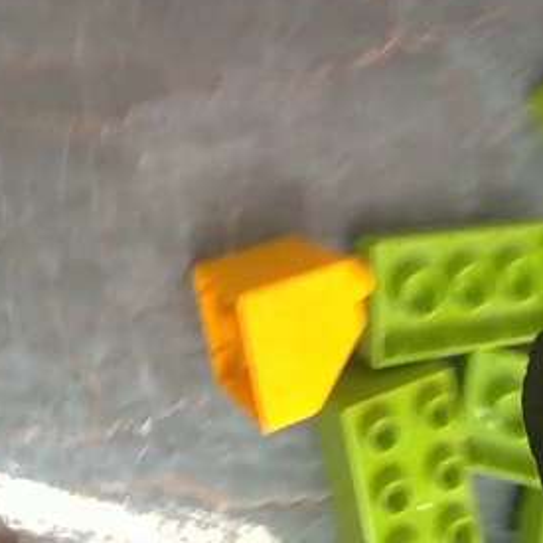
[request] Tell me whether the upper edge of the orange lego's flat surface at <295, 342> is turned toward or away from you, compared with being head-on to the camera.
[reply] toward
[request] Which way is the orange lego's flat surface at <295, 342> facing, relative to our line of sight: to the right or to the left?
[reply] right
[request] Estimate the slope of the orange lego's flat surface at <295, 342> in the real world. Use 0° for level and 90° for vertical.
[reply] 1°
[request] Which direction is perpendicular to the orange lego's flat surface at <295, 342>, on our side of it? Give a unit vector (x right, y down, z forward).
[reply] x=0.39, y=0.23, z=-0.89
